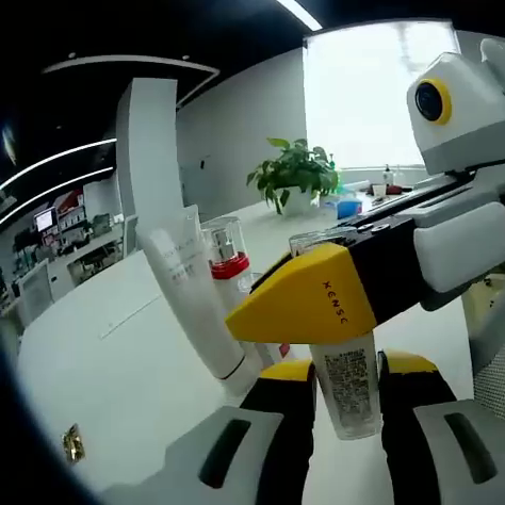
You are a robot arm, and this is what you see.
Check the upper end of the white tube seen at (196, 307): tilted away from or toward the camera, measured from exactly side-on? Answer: toward
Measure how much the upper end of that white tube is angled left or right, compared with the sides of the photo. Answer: left by 24 degrees
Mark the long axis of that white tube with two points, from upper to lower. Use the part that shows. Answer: (165, 214) and (244, 391)
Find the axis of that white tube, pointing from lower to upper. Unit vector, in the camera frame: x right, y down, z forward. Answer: [-0.25, -0.93, -0.28]
